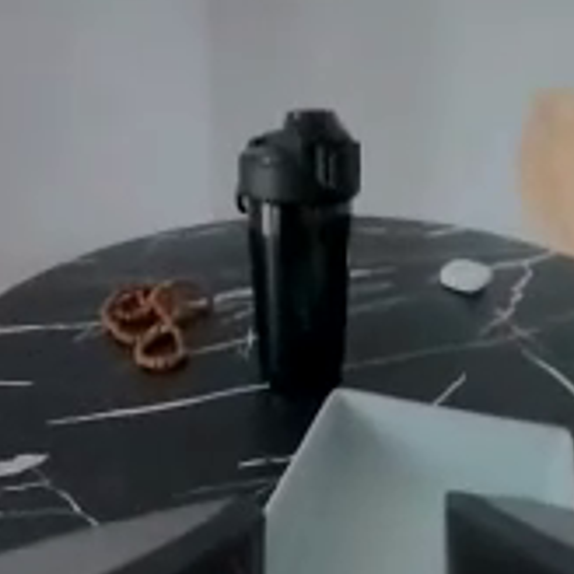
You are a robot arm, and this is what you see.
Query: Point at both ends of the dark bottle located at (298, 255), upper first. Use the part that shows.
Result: (300, 110) and (298, 400)
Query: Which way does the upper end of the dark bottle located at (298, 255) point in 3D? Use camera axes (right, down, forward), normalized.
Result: (-0.01, -0.86, -0.51)
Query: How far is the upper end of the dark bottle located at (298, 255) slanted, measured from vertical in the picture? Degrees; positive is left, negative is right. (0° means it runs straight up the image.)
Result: 0
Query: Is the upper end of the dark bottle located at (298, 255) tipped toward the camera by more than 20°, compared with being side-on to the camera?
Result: Yes.
